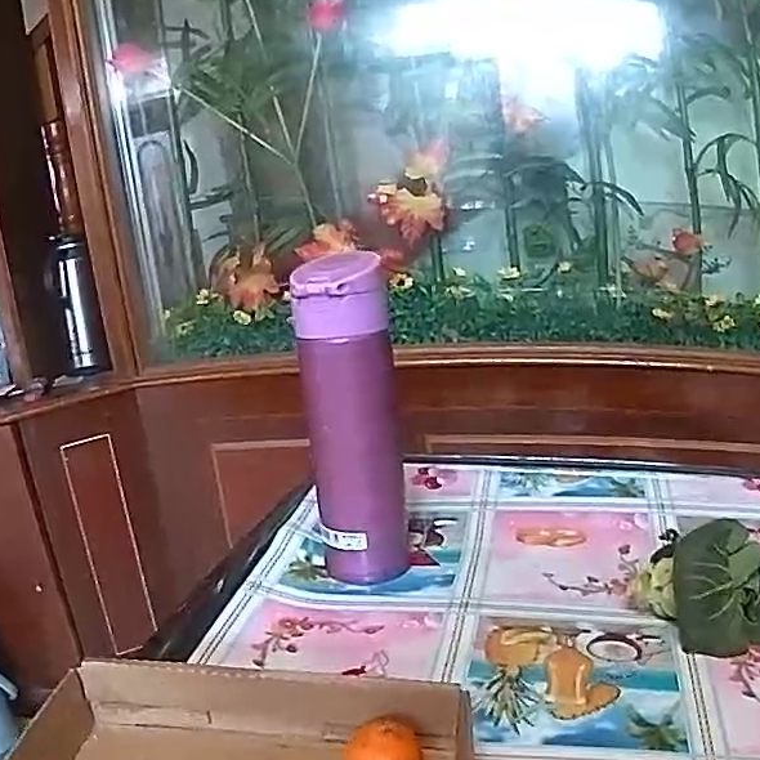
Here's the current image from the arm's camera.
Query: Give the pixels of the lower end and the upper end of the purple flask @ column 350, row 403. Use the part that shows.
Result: column 369, row 585 and column 327, row 224
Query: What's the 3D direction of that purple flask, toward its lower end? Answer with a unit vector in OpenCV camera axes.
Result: [0.09, 0.97, 0.21]
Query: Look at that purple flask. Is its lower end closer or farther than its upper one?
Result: farther
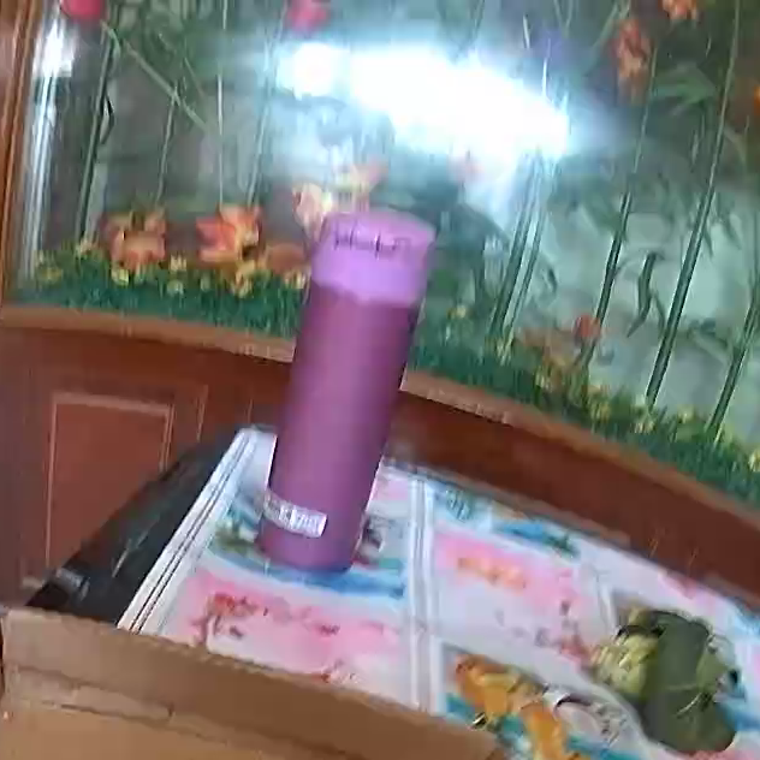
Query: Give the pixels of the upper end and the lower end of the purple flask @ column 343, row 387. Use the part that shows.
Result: column 382, row 209 and column 300, row 568
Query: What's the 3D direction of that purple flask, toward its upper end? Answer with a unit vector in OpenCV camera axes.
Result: [0.25, -0.95, -0.18]
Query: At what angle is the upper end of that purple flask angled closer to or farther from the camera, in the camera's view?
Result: closer by 12°
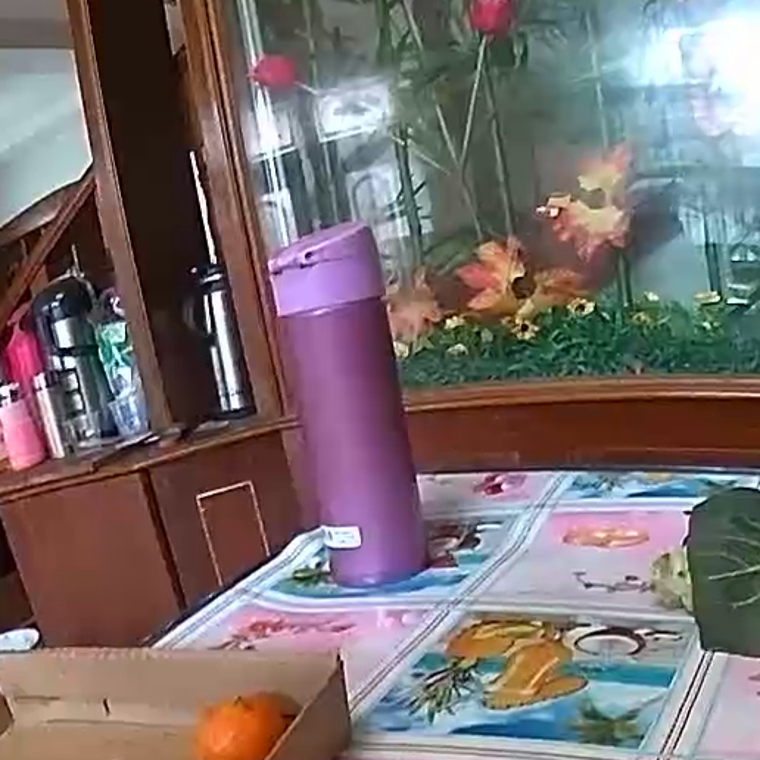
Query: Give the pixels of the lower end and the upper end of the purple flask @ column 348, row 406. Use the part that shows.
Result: column 386, row 583 and column 312, row 230
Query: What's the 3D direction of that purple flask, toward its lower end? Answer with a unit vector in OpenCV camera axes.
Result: [0.19, 0.98, 0.09]
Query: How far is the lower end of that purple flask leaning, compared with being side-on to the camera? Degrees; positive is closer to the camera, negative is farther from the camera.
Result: -7
